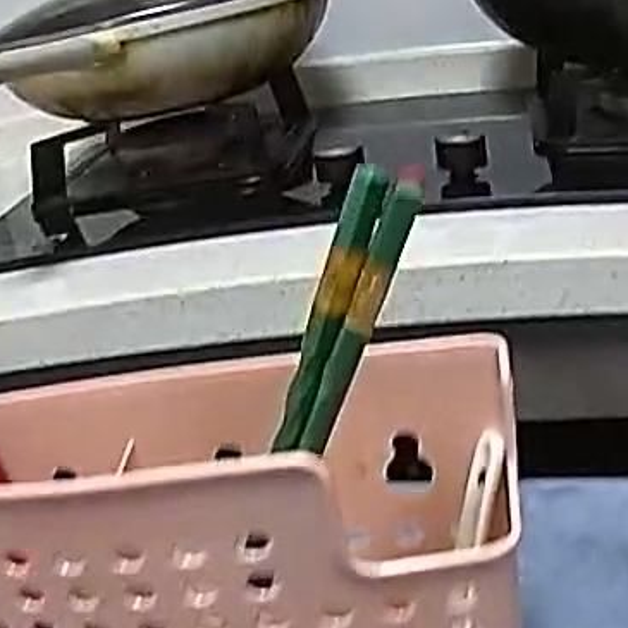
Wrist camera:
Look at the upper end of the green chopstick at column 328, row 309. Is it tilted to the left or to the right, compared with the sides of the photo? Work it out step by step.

Ends: upper column 375, row 166; lower column 281, row 452
Result: right

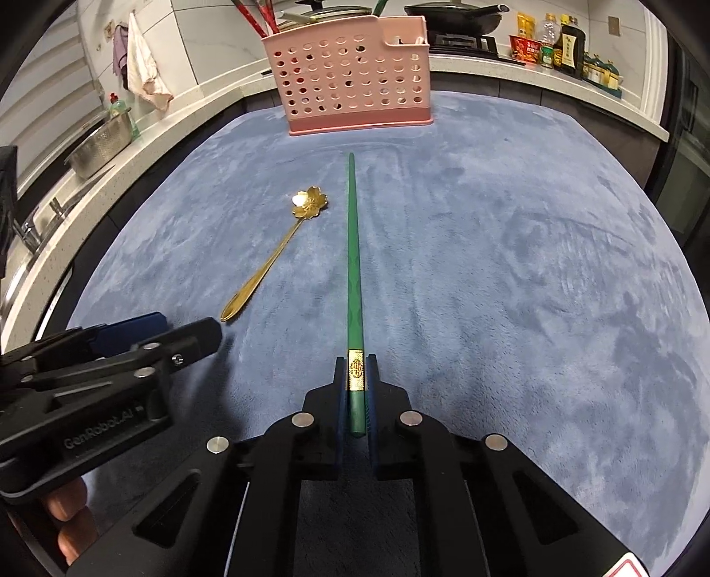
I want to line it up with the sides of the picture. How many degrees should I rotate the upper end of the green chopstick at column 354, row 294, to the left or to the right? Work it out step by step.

Ends: upper column 351, row 152; lower column 357, row 436
Result: turn it 1° right

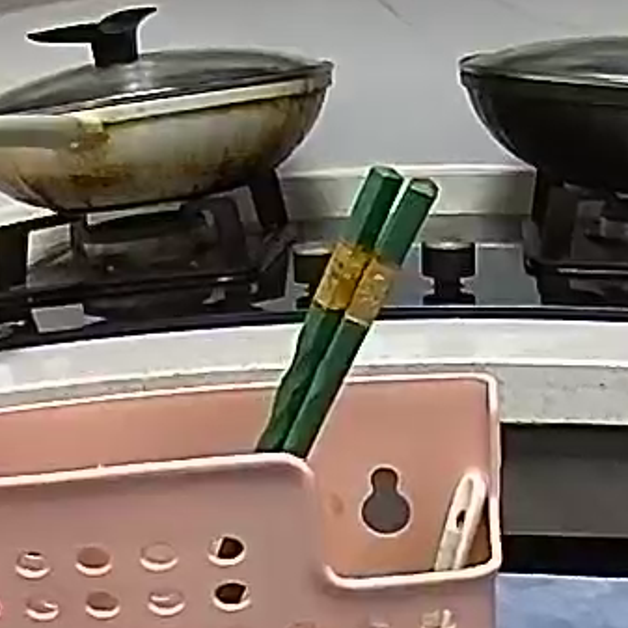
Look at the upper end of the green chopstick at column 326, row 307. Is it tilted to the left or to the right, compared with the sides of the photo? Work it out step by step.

Ends: upper column 389, row 167; lower column 266, row 450
Result: right

